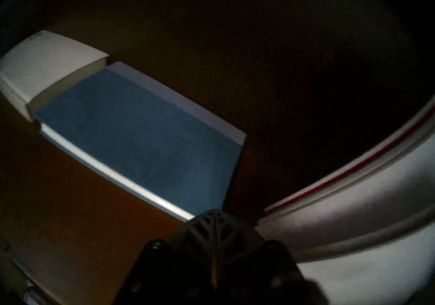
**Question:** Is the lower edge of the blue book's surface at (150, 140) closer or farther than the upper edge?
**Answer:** Closer.

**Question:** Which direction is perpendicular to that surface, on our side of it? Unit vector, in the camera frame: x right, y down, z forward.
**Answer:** x=0.39, y=-0.56, z=-0.73

